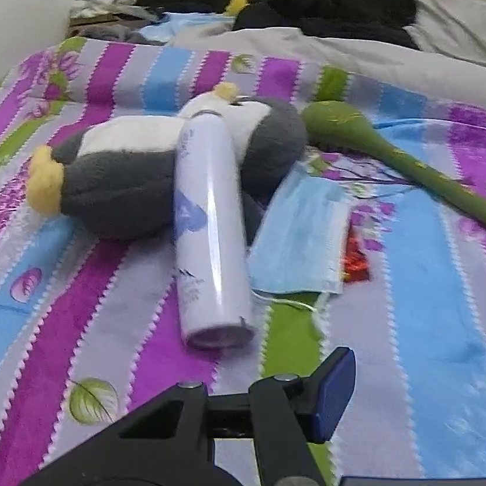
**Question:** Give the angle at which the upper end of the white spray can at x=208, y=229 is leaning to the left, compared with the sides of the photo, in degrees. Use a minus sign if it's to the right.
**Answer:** 3

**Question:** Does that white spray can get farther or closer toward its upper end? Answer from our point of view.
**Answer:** farther

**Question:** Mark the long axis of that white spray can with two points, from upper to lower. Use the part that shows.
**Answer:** x=207, y=110 and x=221, y=347

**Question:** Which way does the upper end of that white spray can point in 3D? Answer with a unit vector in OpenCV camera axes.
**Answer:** [-0.10, -0.86, 0.49]

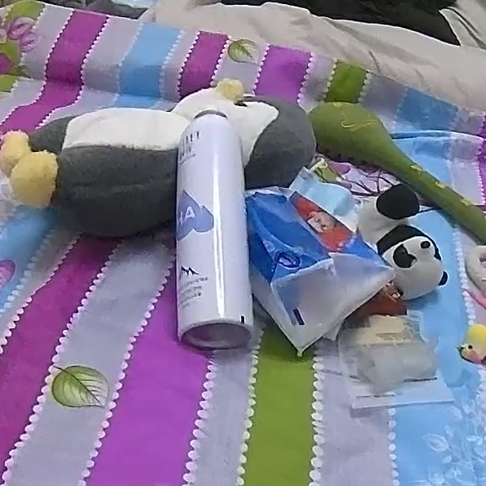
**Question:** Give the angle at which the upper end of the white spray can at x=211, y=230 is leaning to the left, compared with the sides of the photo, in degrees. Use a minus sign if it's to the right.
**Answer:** 1

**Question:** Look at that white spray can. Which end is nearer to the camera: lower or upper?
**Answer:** the lower end

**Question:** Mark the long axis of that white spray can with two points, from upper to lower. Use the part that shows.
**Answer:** x=211, y=111 and x=217, y=349

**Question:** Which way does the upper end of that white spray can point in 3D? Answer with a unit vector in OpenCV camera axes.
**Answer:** [-0.06, -0.85, 0.52]

